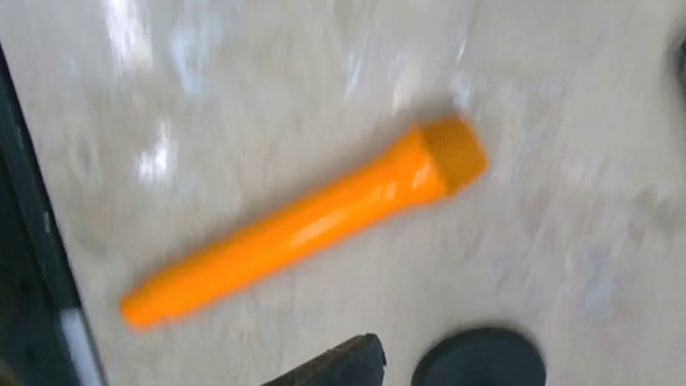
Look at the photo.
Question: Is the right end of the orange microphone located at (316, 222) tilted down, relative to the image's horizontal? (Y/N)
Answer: N

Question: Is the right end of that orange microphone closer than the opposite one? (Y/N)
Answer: Y

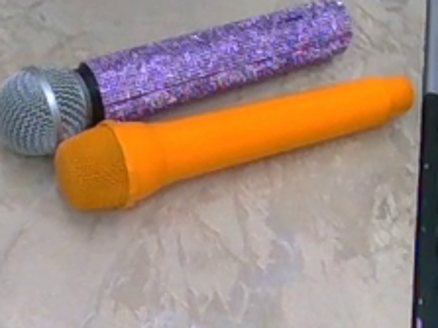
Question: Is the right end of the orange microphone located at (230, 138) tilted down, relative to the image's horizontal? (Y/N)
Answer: N

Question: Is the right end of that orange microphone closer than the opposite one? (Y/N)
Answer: N

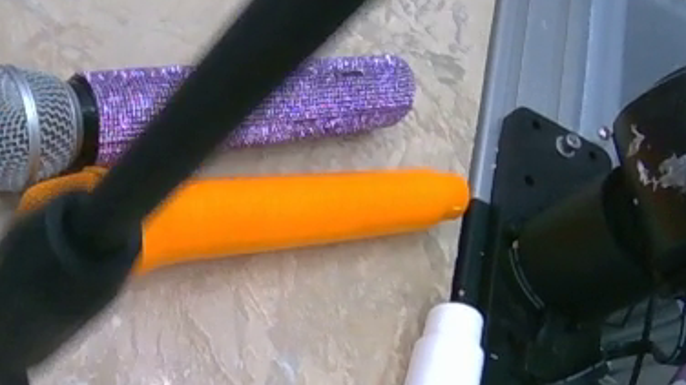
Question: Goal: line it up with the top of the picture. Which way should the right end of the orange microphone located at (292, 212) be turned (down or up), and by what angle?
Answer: Turn it down by 5 deg

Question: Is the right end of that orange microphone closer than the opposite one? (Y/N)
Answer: N

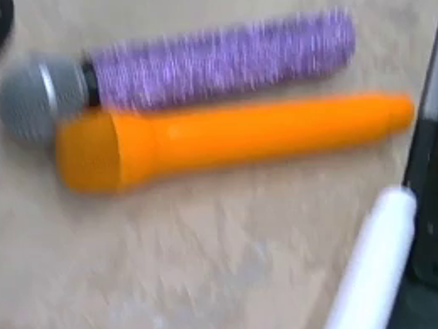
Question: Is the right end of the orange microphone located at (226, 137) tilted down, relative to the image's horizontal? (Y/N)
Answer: N

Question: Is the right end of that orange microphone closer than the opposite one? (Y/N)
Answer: N

